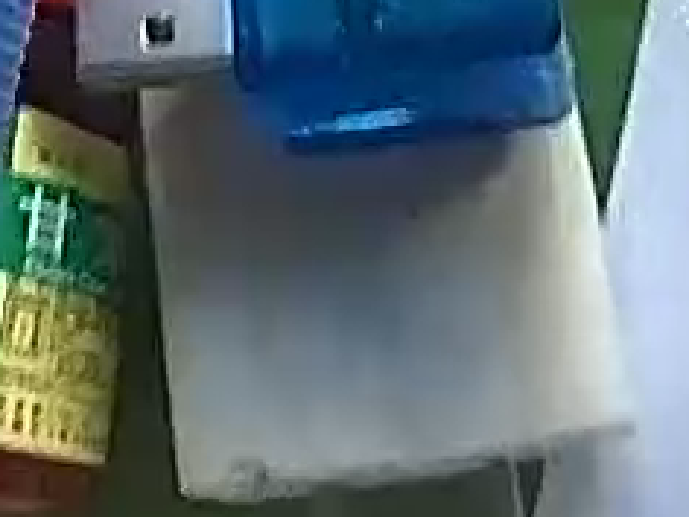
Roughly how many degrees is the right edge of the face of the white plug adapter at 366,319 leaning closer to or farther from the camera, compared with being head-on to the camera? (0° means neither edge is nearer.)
closer by 6°
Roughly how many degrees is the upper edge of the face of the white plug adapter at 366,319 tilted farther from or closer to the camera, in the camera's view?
farther by 6°
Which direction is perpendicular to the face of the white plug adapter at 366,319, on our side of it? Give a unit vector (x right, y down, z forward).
[-0.11, -0.13, -0.98]
